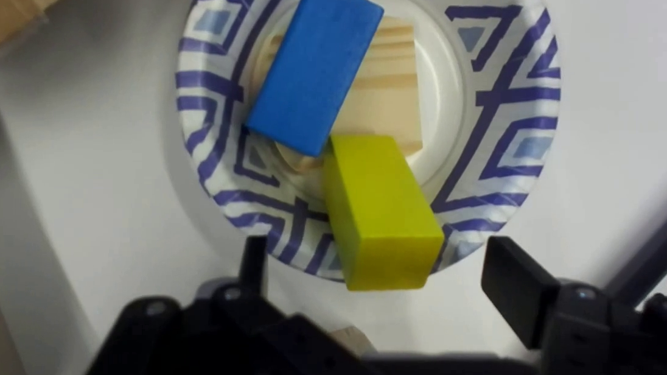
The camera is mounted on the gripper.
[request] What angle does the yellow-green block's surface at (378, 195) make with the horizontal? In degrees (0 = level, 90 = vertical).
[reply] 55 degrees
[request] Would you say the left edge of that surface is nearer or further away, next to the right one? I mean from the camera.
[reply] Nearer
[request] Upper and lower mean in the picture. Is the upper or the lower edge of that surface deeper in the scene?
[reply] The upper edge
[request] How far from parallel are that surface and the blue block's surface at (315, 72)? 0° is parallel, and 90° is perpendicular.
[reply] 56 degrees
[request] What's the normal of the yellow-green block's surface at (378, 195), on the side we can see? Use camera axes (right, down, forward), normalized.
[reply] [0.11, -0.80, -0.59]
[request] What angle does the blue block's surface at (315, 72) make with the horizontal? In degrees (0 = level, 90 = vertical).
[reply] 3 degrees
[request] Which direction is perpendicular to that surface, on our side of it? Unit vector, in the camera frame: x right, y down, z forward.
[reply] [0.15, 0.05, -0.99]
